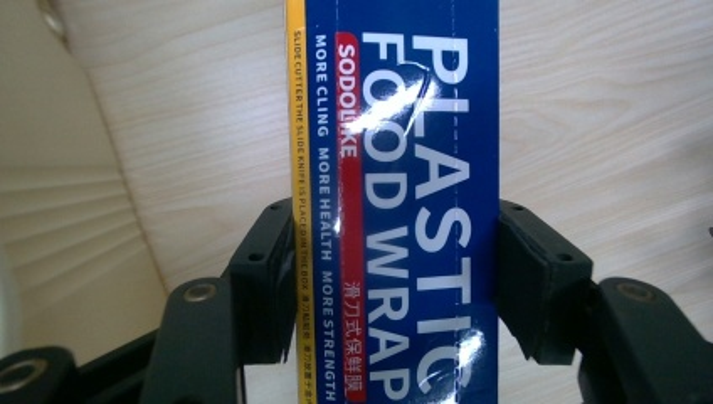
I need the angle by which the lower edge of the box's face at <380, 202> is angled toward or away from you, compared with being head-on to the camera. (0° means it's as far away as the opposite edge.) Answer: Away by 3 degrees.
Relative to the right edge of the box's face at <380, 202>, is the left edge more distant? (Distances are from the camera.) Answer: No.
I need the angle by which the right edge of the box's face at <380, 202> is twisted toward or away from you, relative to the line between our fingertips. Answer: Away by 6 degrees.
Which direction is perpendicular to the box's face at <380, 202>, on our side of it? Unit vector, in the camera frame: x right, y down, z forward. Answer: x=0.10, y=0.05, z=-0.99
